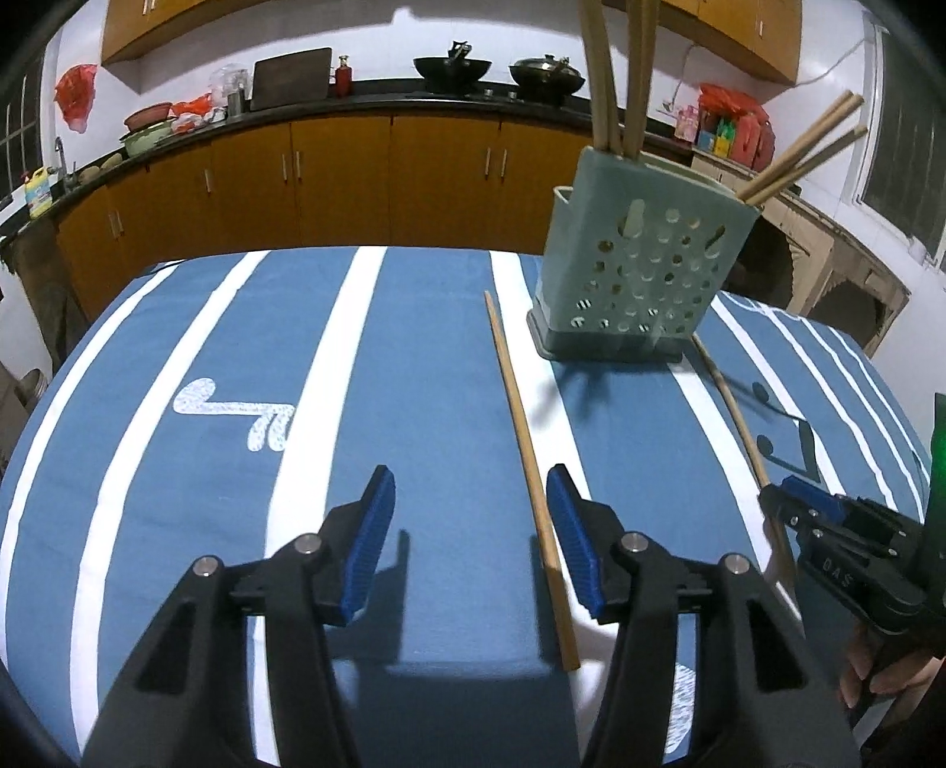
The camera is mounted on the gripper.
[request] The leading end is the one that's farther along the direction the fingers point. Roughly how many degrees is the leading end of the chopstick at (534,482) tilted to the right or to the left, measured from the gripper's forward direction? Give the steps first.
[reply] Ends: upper (486,291); lower (572,671)
Axis, lower to upper (right, down, forward): [-0.11, -0.72, 0.68]
Fingers: [-0.01, -0.26, 0.97]
Result: to the left by 7 deg
